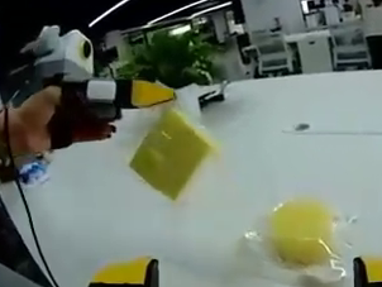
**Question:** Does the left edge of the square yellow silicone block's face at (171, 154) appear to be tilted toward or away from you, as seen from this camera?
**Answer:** away

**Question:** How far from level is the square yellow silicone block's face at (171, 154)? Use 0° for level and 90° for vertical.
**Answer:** 67 degrees

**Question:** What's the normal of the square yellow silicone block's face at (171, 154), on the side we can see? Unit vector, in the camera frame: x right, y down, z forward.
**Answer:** x=-0.28, y=0.05, z=-0.96

